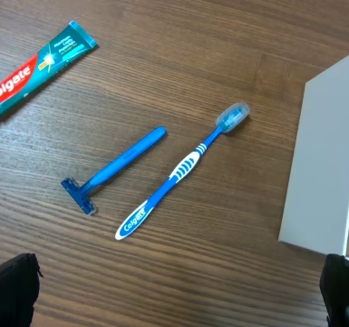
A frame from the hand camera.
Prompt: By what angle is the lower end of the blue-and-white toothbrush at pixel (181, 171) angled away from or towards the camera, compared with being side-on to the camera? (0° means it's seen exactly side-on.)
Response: Towards the camera by 11°

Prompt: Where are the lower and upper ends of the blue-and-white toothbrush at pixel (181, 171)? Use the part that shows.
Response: (116, 239) and (245, 103)

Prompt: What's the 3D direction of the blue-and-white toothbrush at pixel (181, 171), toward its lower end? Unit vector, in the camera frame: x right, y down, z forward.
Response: x=-0.68, y=0.71, z=-0.17

